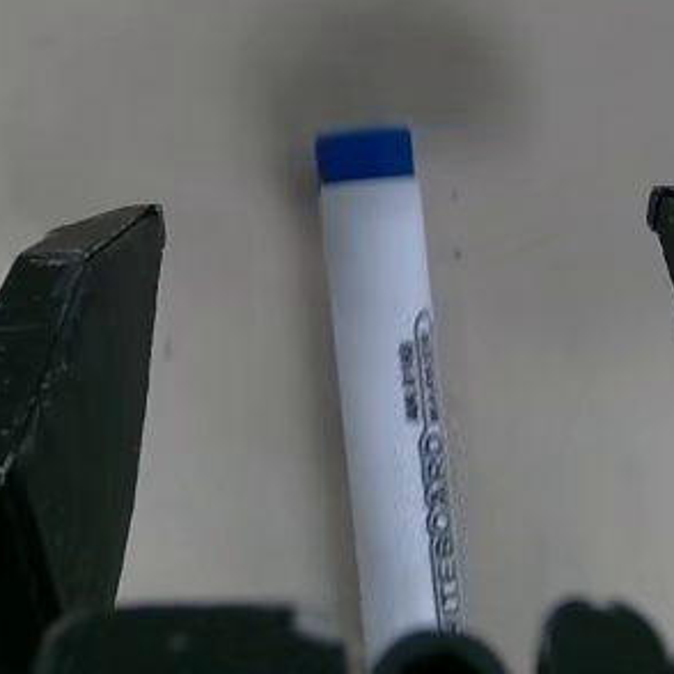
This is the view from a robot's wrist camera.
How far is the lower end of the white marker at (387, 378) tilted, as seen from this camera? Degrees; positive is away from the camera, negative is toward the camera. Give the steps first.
Ends: lower (417, 662); upper (360, 130)
Axis, upper to lower (right, down, forward): (0.10, 0.97, 0.20)
Result: 16
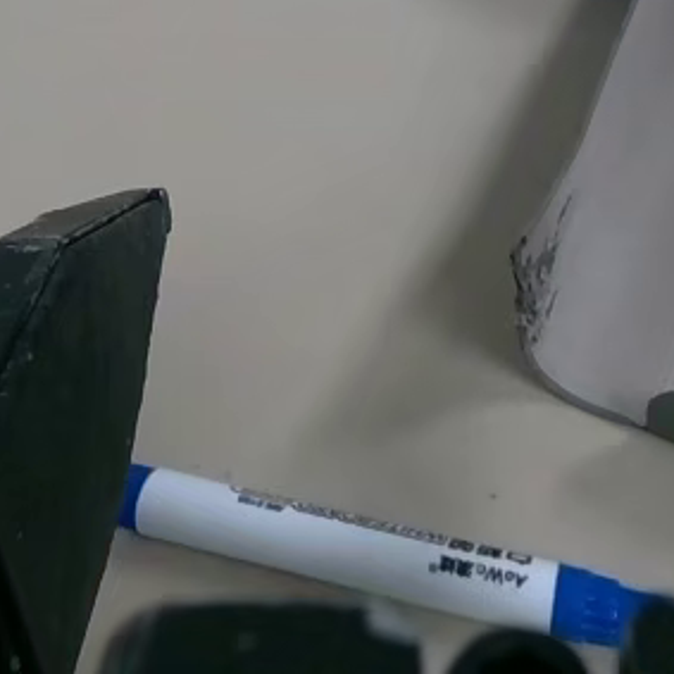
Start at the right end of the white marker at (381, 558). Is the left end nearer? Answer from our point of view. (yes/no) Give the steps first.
Ends: left (122, 494); right (653, 622)
Axis, right to left (right, down, forward): (-0.93, -0.16, 0.34)
Result: No
